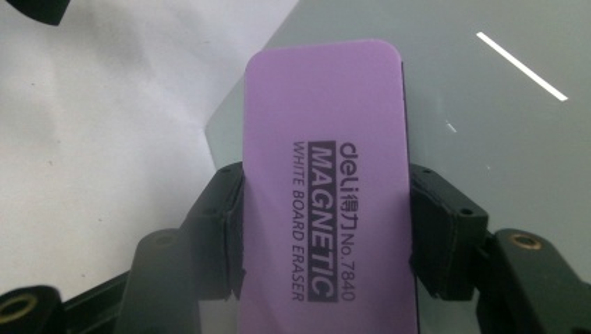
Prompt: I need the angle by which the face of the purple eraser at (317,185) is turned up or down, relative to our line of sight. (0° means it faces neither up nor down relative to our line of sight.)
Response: Up by 7 degrees

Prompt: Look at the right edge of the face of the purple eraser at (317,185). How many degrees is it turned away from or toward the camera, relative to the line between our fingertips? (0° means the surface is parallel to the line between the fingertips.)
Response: Toward the camera by 10 degrees

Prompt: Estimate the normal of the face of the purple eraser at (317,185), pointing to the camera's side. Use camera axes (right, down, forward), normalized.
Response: [-0.16, -0.18, -0.97]

